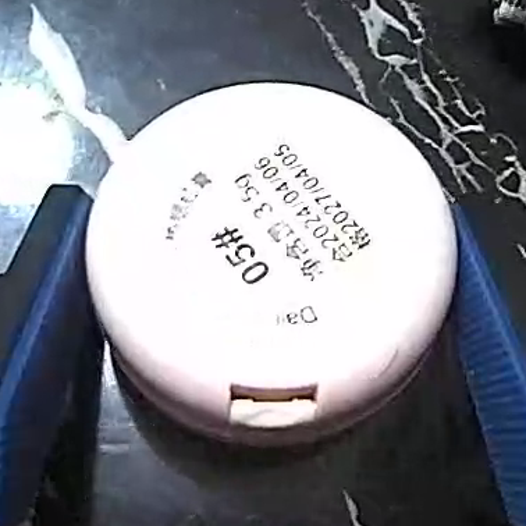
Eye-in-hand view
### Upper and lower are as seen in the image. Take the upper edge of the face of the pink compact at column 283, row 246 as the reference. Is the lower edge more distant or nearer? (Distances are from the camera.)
nearer

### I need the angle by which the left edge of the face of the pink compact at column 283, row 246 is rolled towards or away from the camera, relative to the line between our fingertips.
2 deg towards

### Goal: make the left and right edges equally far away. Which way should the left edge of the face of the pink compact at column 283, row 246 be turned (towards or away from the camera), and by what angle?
turn it 4 deg away from the camera

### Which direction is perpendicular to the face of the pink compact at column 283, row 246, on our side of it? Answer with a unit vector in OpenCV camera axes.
x=0.05, y=-0.38, z=-0.92

